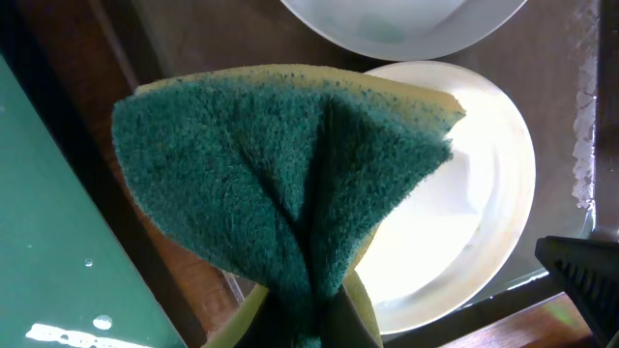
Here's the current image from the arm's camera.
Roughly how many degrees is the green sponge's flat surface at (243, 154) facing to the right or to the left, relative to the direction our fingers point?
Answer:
1° left
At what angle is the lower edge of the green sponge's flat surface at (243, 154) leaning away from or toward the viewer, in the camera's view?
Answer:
12° away
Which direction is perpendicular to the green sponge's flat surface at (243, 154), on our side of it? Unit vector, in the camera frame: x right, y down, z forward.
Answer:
x=-0.01, y=0.26, z=-0.97
